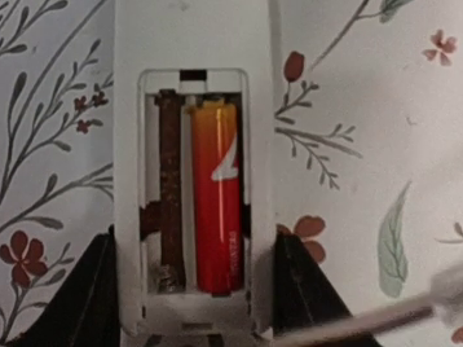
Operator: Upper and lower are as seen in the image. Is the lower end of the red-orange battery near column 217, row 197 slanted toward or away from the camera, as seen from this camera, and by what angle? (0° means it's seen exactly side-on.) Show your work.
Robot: Ends: lower column 221, row 294; upper column 212, row 101
Axis, upper to lower (right, down, forward): (0.05, 0.99, 0.15)
Result: 12 degrees away
